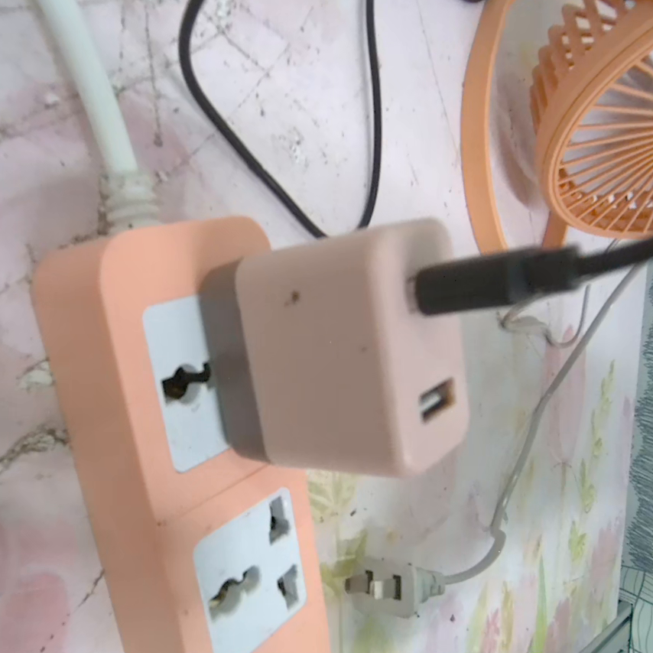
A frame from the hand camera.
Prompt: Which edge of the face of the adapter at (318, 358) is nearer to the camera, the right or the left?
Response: Right.

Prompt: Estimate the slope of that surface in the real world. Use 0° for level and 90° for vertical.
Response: 88°.

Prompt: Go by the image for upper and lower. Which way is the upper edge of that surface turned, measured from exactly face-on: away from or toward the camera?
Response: Toward.

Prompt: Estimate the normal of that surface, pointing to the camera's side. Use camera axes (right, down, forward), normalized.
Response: x=-0.56, y=0.21, z=-0.80

